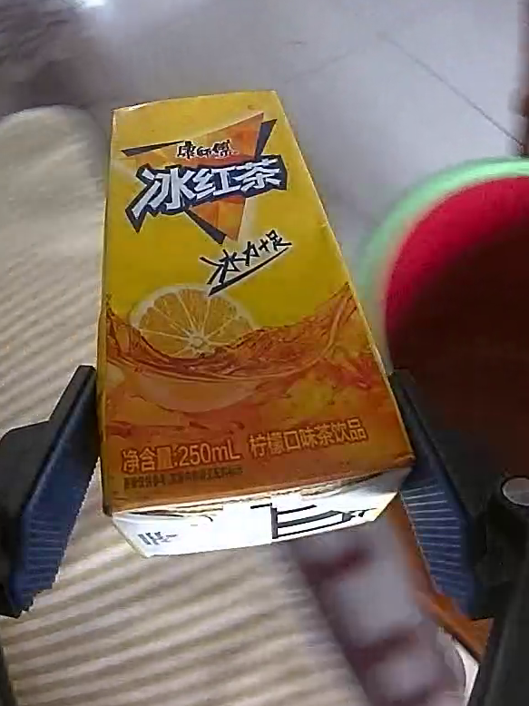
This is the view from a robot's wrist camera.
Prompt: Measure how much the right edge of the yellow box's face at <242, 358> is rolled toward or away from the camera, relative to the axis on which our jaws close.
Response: toward by 2 degrees

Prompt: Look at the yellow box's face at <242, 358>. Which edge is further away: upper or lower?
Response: upper

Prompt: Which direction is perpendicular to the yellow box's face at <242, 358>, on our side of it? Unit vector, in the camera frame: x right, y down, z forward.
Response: (0.00, -0.56, -0.83)

